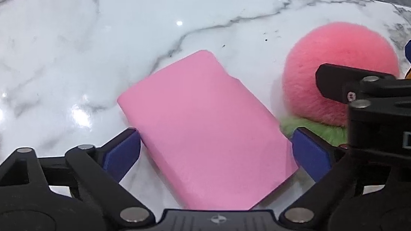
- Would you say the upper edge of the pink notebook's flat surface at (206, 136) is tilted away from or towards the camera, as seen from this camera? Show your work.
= Normal (right, down, forward): x=-0.11, y=-0.46, z=-0.88
Result: Away from the camera
